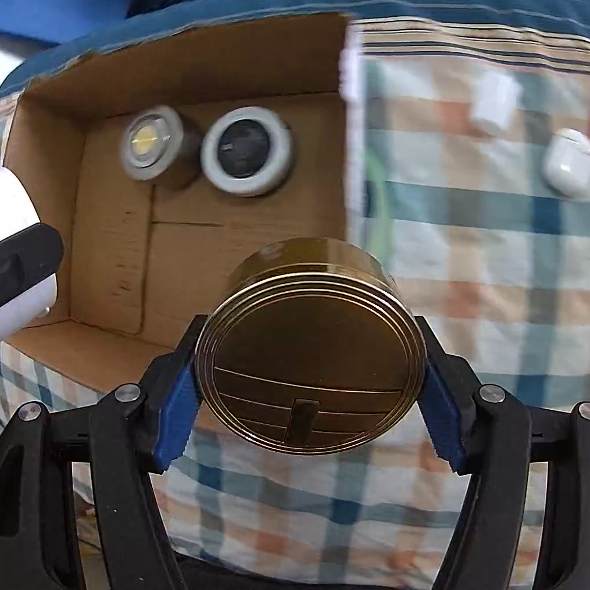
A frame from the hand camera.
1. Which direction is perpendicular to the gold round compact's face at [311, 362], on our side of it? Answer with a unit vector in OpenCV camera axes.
[-0.03, 0.33, -0.94]
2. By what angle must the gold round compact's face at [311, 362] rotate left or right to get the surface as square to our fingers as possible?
0°.
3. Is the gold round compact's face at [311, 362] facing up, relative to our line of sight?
Nope.
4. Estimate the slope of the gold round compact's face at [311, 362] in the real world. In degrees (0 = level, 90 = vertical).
18°.
